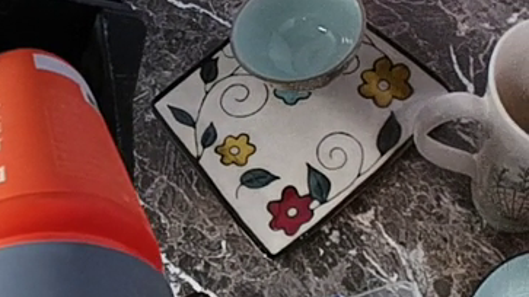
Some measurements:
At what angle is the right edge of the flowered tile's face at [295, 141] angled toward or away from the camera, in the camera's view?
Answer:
9° toward
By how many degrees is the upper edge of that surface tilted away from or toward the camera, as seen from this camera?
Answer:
31° away
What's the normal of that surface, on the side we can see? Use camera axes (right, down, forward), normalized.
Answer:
[-0.19, -0.50, -0.84]
